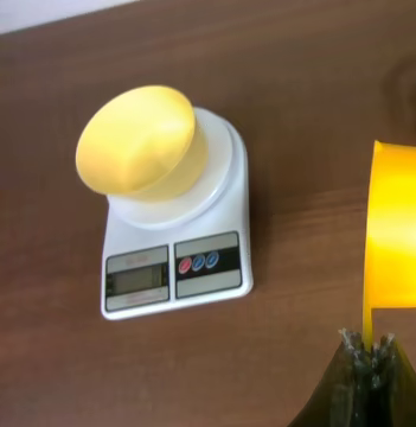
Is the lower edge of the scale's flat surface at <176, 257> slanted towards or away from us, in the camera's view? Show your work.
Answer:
Normal (right, down, forward): [-0.50, -0.26, -0.83]
Result: Towards us.
